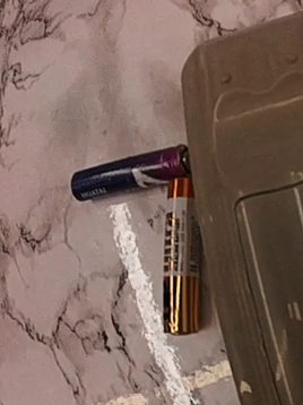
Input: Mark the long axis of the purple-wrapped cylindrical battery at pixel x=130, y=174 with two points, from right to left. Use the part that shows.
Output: x=189, y=161 and x=72, y=189
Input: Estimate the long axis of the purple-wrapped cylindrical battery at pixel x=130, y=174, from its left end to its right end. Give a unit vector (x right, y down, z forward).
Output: [0.84, -0.14, -0.53]
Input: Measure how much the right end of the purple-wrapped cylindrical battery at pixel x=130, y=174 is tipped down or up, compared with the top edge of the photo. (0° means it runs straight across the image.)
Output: 13° up
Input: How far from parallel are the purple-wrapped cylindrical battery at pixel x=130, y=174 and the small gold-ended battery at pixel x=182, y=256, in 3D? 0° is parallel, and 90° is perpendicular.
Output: 86°
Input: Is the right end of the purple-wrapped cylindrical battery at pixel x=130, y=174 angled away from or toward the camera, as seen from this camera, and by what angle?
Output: 35° toward the camera
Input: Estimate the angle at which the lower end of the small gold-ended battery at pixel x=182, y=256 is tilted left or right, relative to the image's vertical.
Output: 0°
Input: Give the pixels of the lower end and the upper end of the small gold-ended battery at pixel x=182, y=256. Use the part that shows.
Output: x=184, y=333 and x=185, y=178
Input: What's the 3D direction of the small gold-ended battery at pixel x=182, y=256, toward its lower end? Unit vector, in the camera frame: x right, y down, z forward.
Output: [-0.04, 0.98, -0.21]
